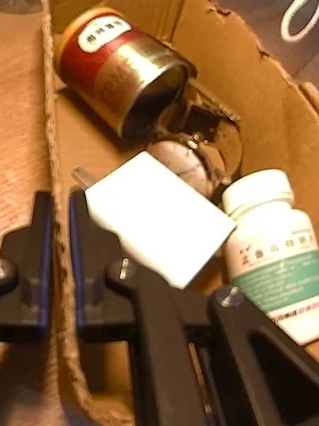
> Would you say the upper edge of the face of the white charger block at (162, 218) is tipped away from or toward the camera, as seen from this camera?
Away from the camera.
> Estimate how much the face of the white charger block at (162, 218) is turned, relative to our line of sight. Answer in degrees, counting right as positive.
21
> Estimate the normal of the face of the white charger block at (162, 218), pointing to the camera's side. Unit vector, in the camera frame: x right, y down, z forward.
[0.30, -0.53, -0.79]
